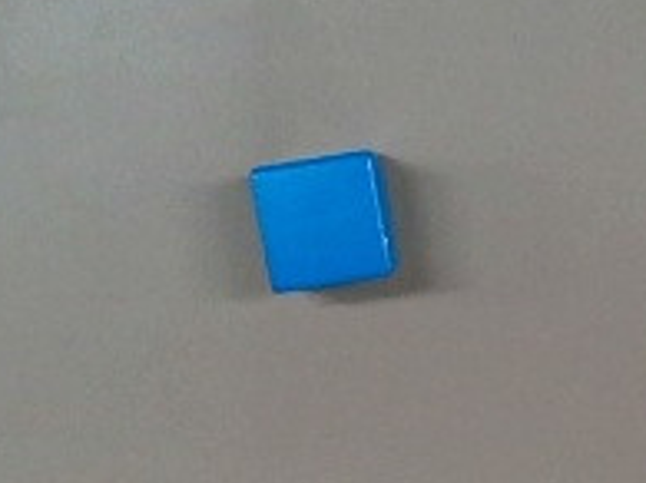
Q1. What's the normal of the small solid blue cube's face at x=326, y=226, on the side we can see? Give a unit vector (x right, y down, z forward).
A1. (-0.15, 0.03, -0.99)

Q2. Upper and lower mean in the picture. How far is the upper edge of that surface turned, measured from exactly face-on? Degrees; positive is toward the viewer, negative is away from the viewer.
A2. 1

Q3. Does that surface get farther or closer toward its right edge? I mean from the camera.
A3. closer

